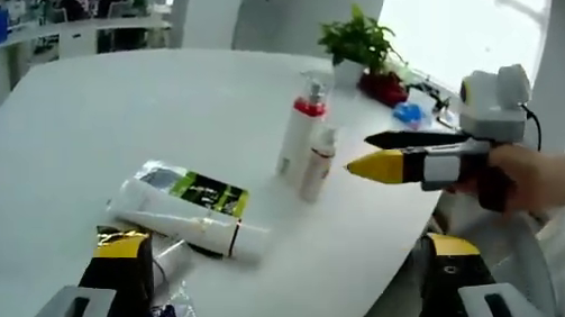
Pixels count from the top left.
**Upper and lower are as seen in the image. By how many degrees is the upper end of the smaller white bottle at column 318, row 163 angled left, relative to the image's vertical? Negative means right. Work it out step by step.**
Ends: upper column 331, row 126; lower column 305, row 200
Result: -19

